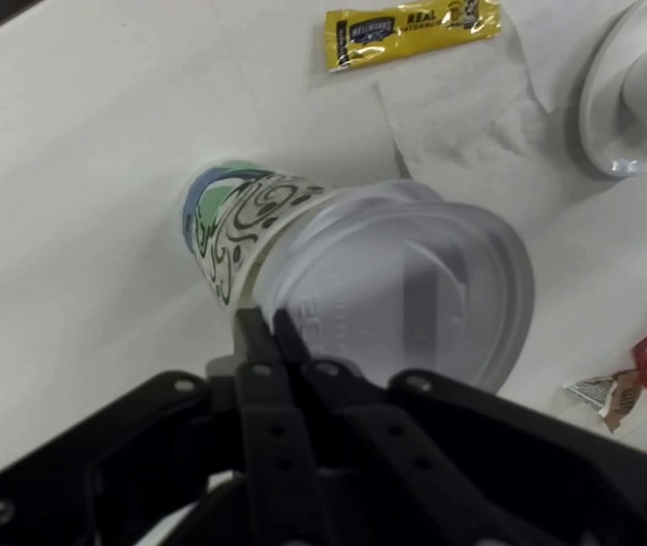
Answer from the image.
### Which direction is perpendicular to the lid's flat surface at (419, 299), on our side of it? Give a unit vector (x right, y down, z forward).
[0.30, 0.37, -0.88]

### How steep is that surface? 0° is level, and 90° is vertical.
15°

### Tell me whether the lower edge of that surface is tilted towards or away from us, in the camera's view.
Away

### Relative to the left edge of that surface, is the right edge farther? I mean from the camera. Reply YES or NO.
YES

